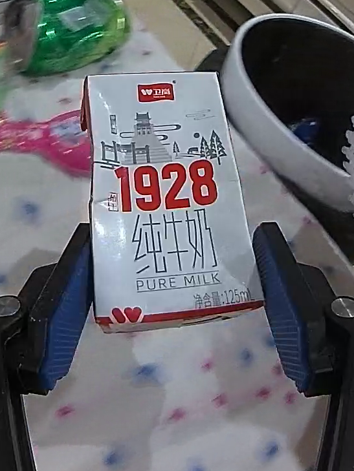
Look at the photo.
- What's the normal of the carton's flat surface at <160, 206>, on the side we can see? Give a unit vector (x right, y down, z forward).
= x=0.13, y=-0.29, z=-0.95
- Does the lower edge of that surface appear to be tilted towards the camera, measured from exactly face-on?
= Yes.
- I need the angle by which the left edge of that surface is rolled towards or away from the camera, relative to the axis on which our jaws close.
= 6 degrees towards the camera.
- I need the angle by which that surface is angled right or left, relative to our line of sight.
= 6 degrees right.
